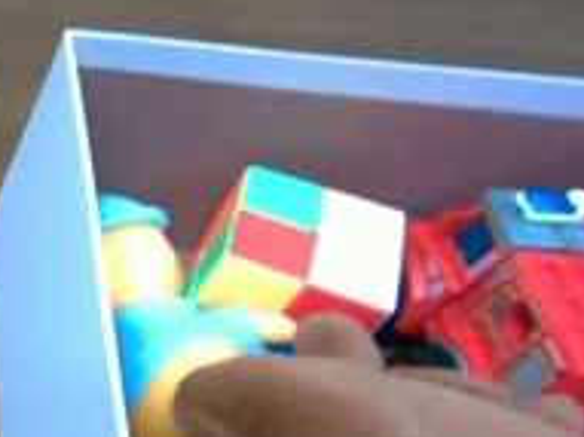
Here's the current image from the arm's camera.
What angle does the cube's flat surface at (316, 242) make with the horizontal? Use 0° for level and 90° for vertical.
2°.

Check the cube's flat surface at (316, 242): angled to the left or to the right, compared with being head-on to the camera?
Right.

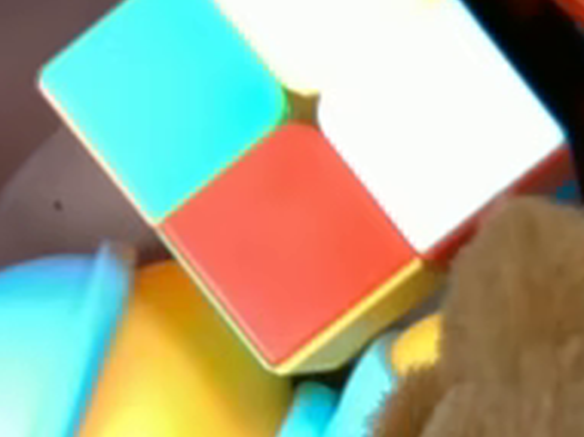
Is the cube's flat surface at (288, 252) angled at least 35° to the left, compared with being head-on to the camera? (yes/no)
No.

